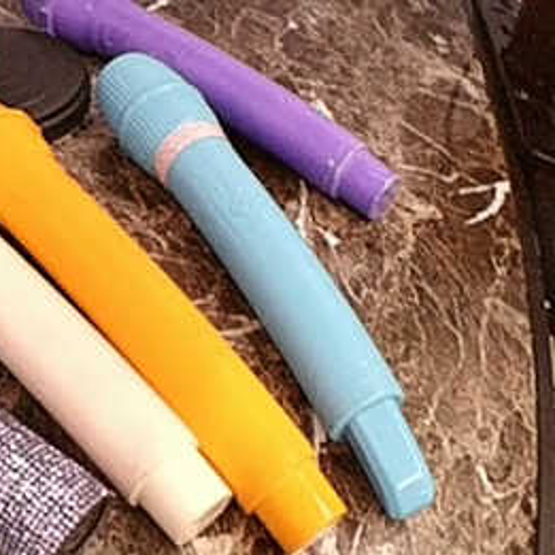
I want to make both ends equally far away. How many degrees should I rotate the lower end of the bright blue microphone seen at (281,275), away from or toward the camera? Turn it 31° away from the camera.
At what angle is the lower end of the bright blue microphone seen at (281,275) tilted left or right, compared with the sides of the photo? 34° right.
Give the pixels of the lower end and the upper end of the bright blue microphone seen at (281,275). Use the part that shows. (416,513) and (112,61)
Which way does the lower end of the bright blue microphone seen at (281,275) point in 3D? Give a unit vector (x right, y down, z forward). (0.50, 0.74, -0.45)
